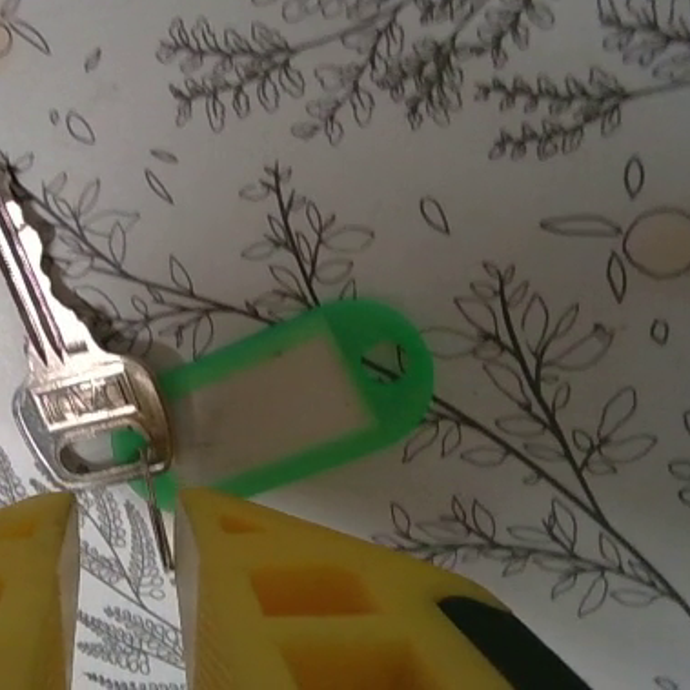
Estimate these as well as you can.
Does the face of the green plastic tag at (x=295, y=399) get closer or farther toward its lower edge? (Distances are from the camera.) Farther
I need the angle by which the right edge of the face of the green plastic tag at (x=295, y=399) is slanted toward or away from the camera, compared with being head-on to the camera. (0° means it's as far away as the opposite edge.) Away from the camera by 1 deg
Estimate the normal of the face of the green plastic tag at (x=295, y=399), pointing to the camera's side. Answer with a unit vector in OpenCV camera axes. (0.08, 0.32, -0.94)
